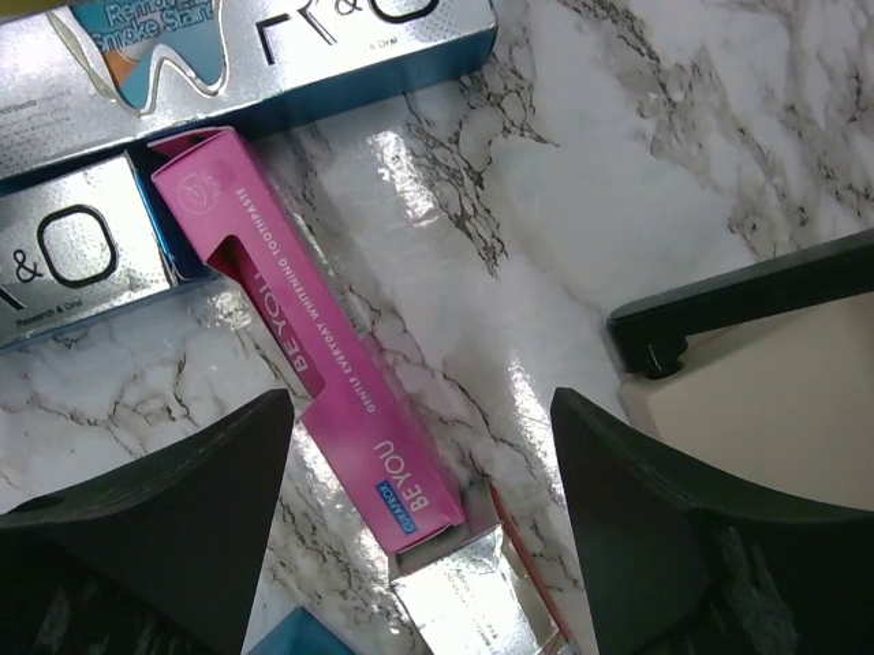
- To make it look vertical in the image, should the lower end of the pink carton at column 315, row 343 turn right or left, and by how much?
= Turn it 32 deg left
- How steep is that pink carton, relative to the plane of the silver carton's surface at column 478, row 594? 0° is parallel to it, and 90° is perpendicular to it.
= 1 deg
